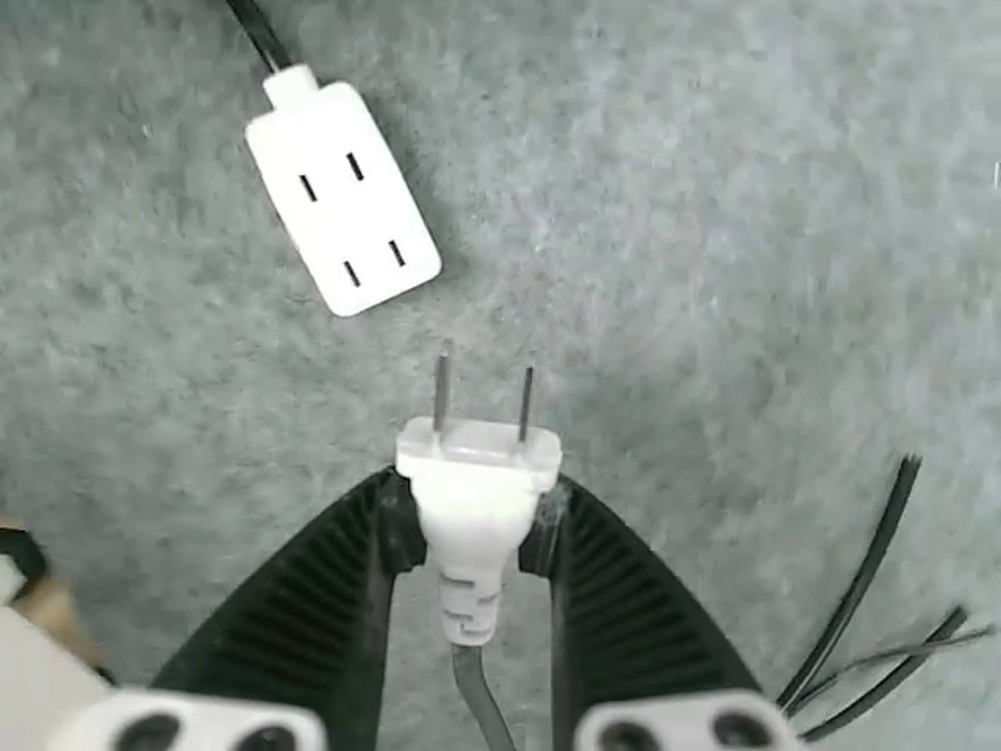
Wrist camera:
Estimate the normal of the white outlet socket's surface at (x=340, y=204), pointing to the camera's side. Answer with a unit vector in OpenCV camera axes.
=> x=0.15, y=0.29, z=-0.94
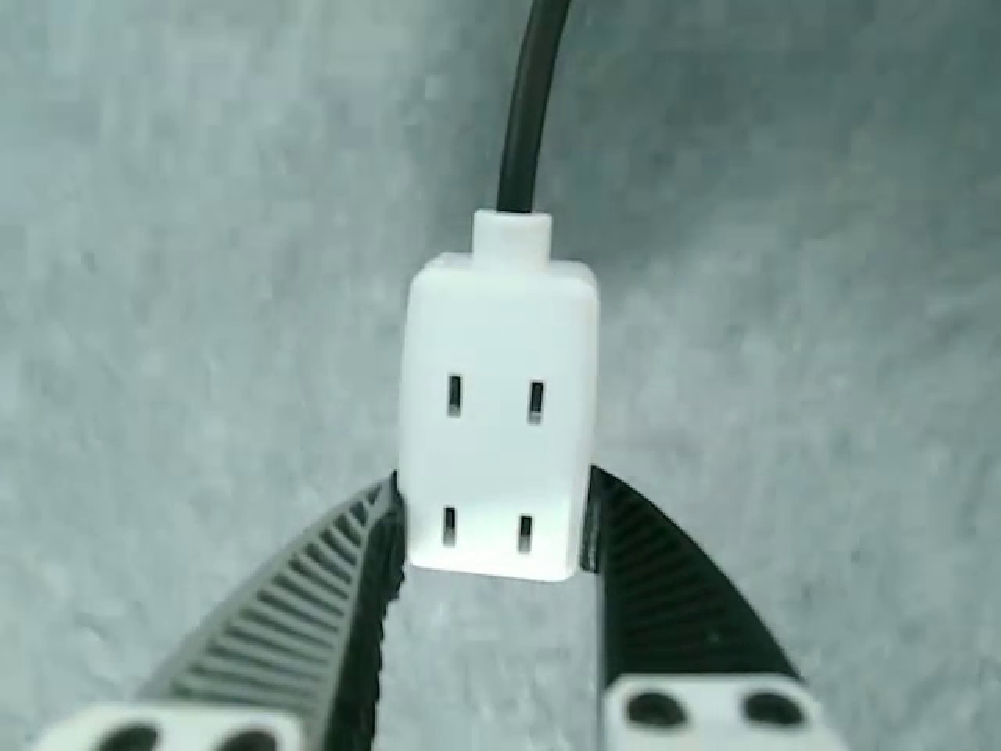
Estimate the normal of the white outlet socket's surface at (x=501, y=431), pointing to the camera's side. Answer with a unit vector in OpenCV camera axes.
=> x=-0.06, y=0.24, z=-0.97
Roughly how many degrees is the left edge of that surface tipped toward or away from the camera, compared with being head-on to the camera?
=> Away from the camera by 4°.
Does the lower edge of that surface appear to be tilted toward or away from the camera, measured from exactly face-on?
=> Away from the camera.
